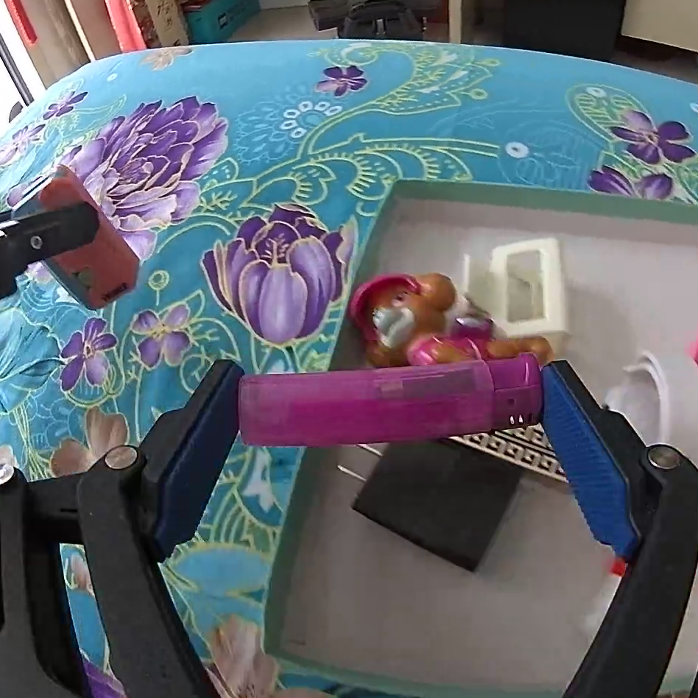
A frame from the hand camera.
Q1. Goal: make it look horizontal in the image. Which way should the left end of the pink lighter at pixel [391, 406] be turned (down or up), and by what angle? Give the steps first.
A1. Ends: left [238, 411]; right [542, 388]
Result: Turn it 4 deg up.

